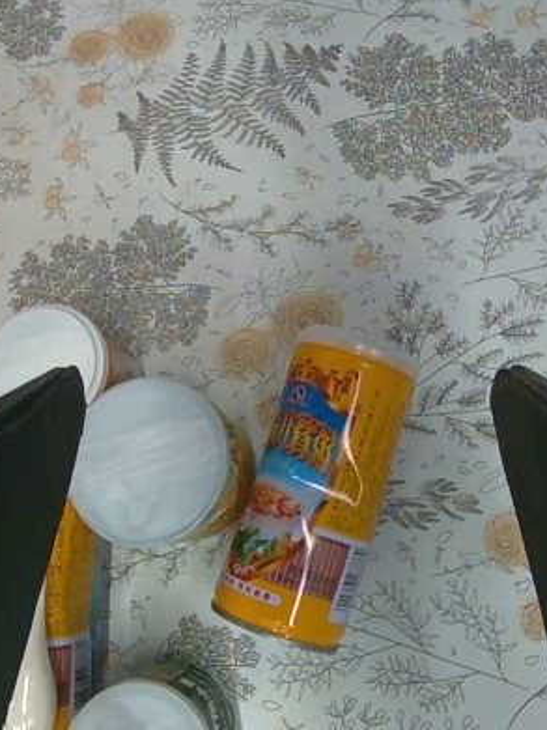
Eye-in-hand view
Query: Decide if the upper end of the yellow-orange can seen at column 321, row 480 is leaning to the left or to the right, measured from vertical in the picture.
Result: To the right
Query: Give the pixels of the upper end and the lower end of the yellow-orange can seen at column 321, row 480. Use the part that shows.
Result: column 361, row 335 and column 276, row 638
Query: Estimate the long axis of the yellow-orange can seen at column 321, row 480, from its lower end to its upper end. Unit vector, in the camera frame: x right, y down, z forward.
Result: (0.29, -0.95, 0.14)
